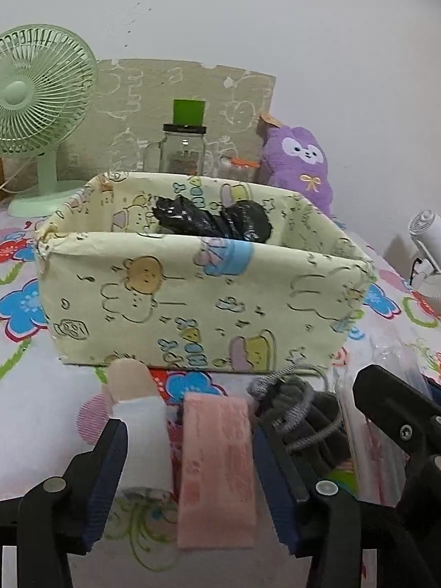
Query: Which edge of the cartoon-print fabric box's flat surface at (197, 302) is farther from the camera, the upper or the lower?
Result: Lower
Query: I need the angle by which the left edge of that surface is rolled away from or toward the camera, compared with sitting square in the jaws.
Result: Toward by 2 deg
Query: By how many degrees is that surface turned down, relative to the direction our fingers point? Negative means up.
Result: 31
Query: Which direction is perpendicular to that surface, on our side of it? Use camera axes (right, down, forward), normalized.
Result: [0.11, 0.59, -0.80]
